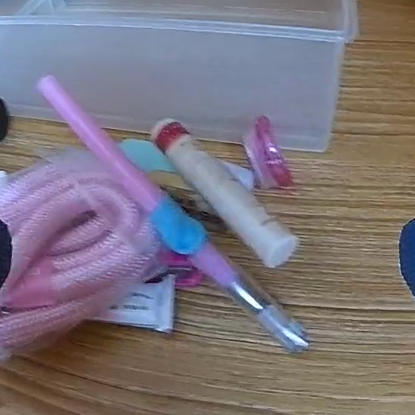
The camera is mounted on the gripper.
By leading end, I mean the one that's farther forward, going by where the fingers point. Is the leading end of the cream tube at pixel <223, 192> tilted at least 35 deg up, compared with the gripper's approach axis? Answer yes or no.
No.
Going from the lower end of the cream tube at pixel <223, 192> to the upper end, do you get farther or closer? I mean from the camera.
Farther.
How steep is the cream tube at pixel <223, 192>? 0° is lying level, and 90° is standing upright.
3 deg.
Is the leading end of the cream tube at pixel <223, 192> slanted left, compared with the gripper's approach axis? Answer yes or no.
Yes.
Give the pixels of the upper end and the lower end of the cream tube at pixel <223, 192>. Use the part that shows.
<159, 122> and <287, 260>
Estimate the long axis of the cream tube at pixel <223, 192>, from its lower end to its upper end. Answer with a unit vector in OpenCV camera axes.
(-0.56, -0.65, 0.51)
